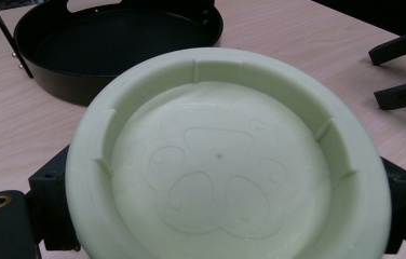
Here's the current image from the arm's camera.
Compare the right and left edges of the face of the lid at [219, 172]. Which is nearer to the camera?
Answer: left
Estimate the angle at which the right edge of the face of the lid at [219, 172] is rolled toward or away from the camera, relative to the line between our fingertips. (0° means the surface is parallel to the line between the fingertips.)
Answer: away by 1°
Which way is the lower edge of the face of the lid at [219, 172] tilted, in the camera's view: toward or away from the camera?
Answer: toward
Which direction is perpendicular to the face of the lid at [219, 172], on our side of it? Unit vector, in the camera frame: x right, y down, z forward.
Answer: x=0.07, y=-0.54, z=-0.84
